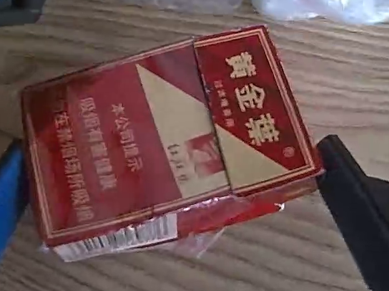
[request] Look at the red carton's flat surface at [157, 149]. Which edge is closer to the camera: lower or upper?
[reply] The lower edge
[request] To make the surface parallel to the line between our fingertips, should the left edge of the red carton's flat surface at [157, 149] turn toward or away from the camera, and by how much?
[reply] Turn it 4° toward the camera
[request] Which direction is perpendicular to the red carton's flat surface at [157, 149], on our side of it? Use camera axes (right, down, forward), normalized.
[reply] x=-0.02, y=-0.33, z=-0.94
